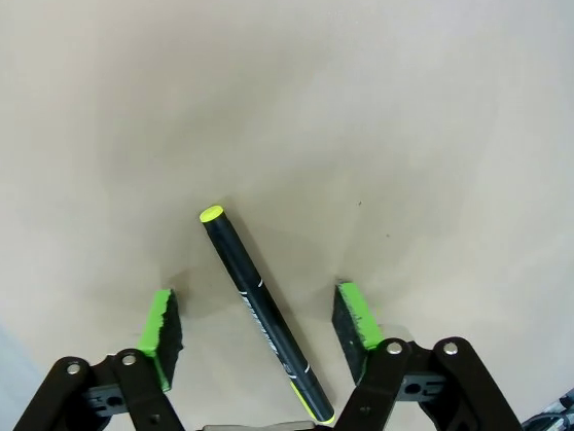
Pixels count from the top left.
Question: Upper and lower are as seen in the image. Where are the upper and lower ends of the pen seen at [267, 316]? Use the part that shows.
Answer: [208, 208] and [329, 423]

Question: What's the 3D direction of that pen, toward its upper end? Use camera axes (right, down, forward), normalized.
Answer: (-0.40, -0.85, -0.34)

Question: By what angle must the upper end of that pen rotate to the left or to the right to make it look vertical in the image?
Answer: Turn it to the right by 30°.

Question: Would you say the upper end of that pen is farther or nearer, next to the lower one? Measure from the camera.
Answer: Nearer.

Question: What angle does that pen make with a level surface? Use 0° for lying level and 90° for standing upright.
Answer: 2°.

